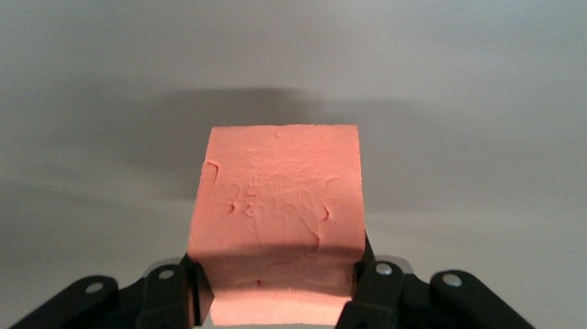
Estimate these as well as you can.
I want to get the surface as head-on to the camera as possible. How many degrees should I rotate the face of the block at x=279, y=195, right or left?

Turn it right by 6°.

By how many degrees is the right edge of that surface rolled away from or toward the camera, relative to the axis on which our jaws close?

Toward the camera by 2°.

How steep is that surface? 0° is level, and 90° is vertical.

68°.

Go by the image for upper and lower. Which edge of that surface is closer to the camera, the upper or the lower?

The lower edge.

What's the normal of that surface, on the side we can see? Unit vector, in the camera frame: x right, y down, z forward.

[-0.06, -0.60, -0.80]

